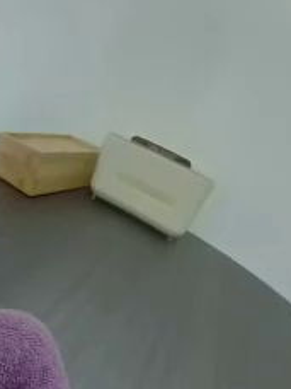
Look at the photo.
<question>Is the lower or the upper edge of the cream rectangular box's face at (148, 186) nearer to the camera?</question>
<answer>the upper edge</answer>
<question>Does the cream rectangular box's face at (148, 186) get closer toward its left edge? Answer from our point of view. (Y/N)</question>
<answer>N</answer>
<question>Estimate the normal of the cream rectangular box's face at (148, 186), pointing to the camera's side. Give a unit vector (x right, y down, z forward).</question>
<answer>[-0.25, 0.22, -0.94]</answer>
